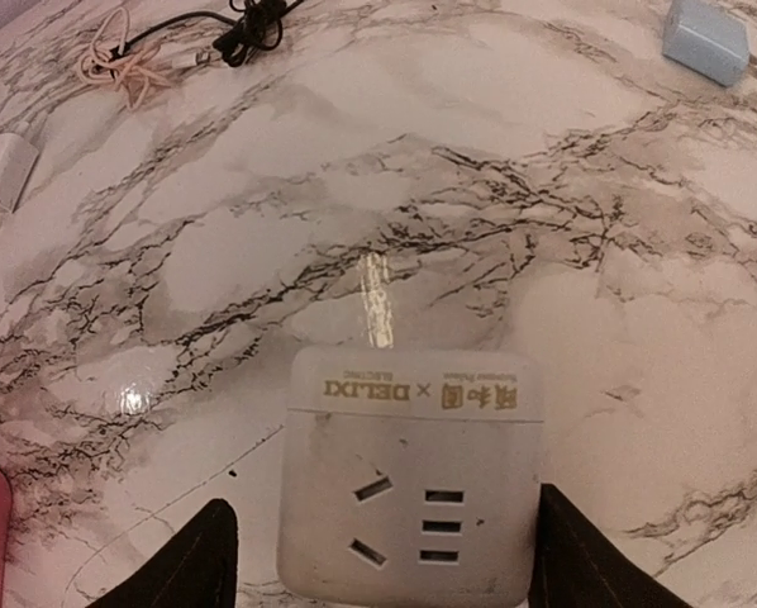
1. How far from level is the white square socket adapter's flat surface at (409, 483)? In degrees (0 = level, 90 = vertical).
2 degrees.
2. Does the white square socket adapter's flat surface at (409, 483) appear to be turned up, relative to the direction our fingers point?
Yes.
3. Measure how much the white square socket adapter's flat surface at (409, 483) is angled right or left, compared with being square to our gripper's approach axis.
8 degrees left.
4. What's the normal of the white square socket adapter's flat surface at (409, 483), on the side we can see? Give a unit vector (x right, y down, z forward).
(-0.09, -0.25, -0.97)
